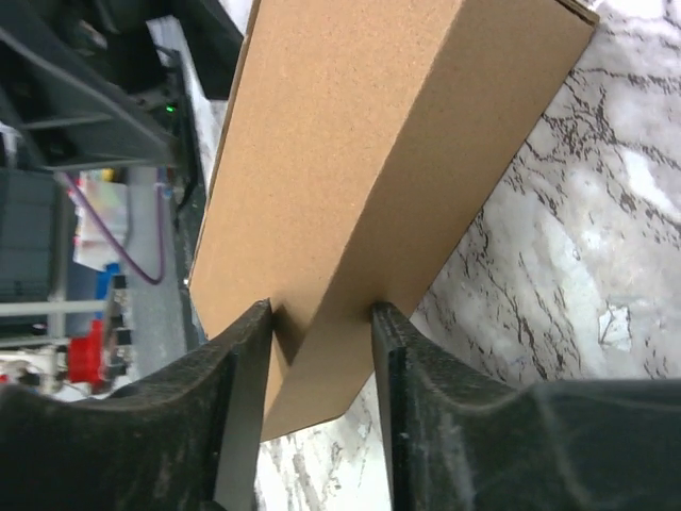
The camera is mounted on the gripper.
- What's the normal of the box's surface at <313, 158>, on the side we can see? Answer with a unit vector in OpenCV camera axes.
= [-0.78, 0.04, -0.62]
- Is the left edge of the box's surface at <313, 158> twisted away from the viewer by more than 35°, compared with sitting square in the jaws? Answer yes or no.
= Yes
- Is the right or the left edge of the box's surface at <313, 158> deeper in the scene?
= Left
